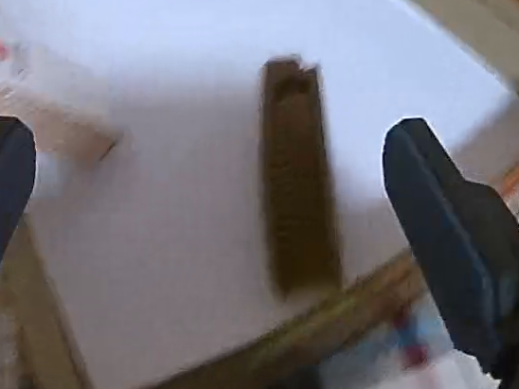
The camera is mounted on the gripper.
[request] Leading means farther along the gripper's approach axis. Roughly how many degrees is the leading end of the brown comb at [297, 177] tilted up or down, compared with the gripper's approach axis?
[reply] 23 deg up
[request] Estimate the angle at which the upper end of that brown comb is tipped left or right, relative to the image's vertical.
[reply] 6 deg left
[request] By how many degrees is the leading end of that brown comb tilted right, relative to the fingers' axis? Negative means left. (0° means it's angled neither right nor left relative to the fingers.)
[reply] 1
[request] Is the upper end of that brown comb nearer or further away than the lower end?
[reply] further away
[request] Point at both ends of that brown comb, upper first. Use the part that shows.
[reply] [283, 58] and [308, 296]
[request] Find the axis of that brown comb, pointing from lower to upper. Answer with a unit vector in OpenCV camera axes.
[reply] (-0.05, -0.86, 0.50)
